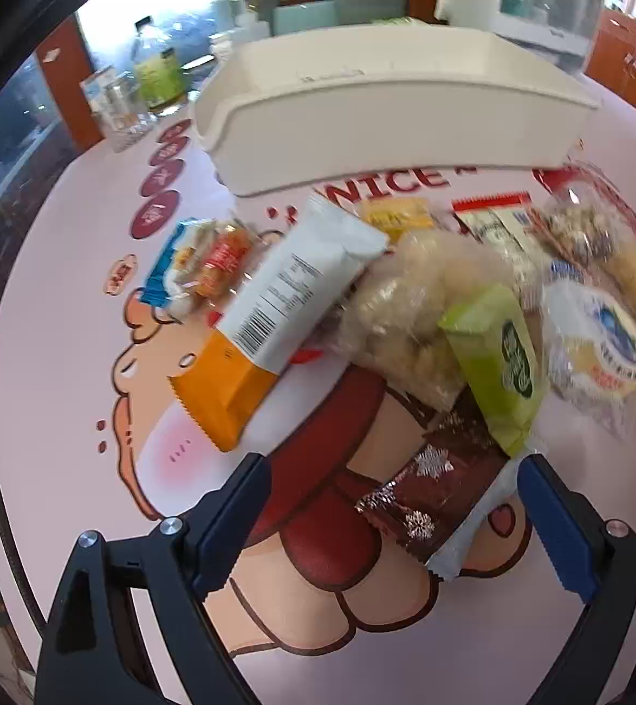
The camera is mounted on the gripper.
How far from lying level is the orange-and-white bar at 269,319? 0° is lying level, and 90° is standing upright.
17 degrees
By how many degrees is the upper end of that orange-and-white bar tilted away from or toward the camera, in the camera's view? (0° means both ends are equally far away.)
6 degrees toward
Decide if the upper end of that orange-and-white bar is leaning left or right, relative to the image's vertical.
Right
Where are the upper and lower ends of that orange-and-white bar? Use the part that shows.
354,210 and 196,436
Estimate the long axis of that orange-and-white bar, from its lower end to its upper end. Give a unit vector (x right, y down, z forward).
x=0.58, y=-0.81, z=-0.08
